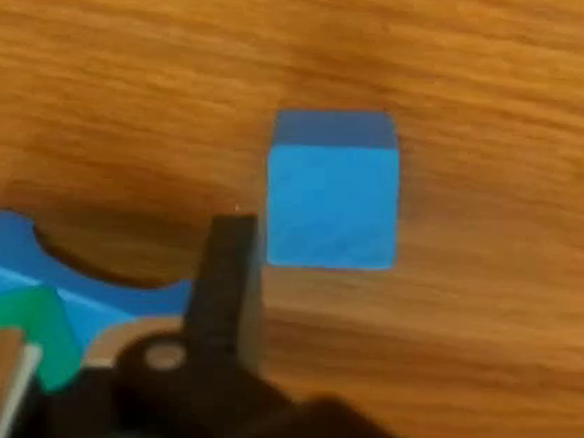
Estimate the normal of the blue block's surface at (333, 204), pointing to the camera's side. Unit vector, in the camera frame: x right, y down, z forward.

[-0.05, 0.28, -0.96]

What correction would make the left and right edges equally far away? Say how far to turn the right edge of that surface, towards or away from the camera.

Turn it away from the camera by 1 deg

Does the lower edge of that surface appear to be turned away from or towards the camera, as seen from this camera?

Away

